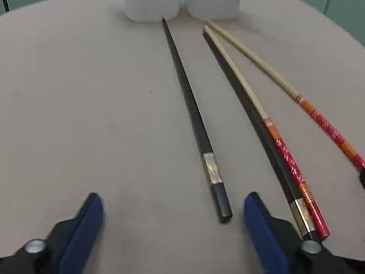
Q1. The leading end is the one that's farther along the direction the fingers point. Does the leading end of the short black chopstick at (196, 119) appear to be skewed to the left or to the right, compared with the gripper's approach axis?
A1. left

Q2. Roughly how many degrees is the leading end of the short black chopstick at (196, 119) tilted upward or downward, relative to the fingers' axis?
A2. 34° up

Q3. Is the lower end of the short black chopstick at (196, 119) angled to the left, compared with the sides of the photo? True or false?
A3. false

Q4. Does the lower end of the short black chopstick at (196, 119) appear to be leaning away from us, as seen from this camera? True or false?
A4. false

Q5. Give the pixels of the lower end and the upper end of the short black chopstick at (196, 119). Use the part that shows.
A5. (227, 222) and (162, 18)

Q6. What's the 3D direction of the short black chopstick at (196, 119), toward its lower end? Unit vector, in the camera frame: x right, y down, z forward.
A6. x=0.19, y=0.75, z=-0.64

